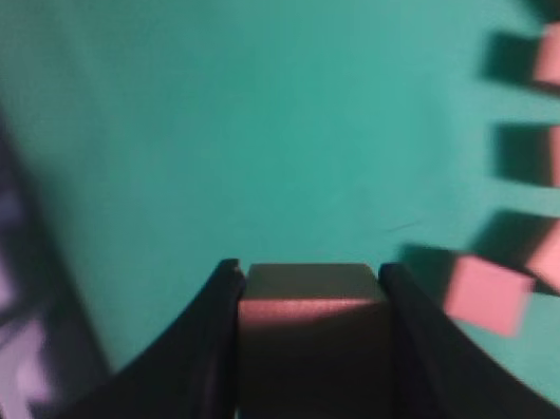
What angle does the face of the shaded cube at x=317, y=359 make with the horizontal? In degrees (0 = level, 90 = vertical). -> 14°
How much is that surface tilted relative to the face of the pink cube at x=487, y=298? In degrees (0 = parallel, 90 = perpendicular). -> 19°
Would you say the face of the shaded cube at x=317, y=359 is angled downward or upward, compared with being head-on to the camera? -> downward
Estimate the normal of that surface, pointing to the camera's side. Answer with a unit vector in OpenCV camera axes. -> [0.00, 0.11, -0.99]
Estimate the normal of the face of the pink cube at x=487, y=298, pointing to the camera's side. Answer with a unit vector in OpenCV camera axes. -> [-0.32, 0.01, -0.95]
